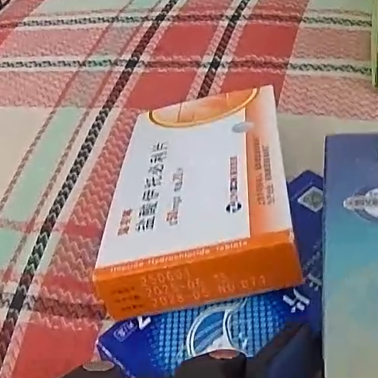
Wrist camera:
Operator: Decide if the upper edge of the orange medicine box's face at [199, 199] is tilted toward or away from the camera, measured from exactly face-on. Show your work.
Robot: Normal (right, down, forward): [-0.25, -0.79, -0.56]
Result: away from the camera
